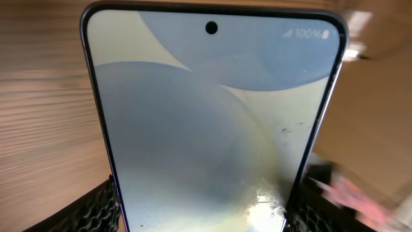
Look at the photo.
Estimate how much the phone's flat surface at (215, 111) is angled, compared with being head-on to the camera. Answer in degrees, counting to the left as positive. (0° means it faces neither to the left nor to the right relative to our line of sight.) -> 0
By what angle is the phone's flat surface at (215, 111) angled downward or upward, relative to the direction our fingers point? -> down by 1 degree
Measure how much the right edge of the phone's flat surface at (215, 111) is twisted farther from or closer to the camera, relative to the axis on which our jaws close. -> closer by 2 degrees
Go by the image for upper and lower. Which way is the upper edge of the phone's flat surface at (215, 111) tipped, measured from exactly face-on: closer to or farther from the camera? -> closer
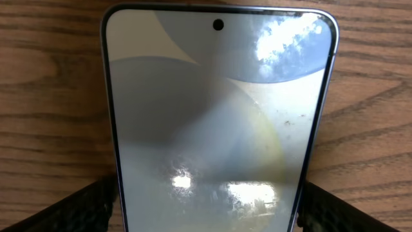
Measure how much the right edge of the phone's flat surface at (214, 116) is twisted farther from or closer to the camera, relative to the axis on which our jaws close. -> closer by 1 degree
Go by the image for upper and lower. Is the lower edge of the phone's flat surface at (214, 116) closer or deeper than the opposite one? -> deeper
